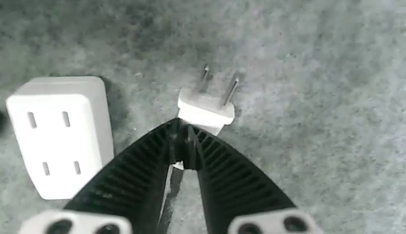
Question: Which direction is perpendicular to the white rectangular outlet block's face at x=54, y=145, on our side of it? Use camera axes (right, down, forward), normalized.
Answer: (0.08, 0.49, -0.87)

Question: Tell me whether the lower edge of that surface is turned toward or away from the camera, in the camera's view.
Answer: Away.

